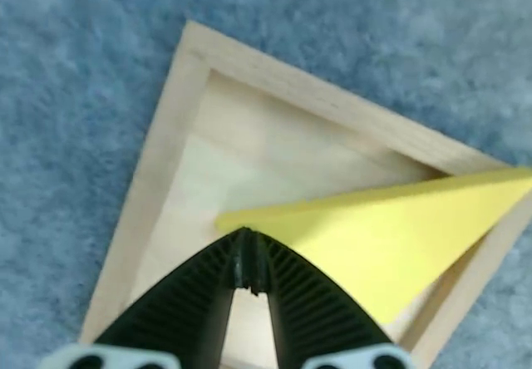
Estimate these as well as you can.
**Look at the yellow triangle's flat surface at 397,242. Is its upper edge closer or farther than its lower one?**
Closer.

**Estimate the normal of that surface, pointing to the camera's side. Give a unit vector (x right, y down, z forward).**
(-0.02, 0.40, -0.92)

